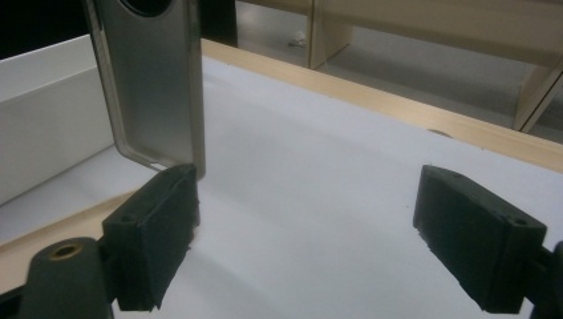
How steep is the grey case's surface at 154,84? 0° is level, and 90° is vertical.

79°.

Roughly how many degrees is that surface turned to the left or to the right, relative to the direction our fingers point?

To the left by 25°.

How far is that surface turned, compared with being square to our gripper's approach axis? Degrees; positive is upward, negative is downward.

-13

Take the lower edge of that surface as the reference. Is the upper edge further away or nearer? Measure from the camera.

Nearer.

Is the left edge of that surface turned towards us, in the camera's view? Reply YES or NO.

NO

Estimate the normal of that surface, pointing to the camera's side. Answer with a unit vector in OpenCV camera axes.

[-0.40, 0.47, -0.78]

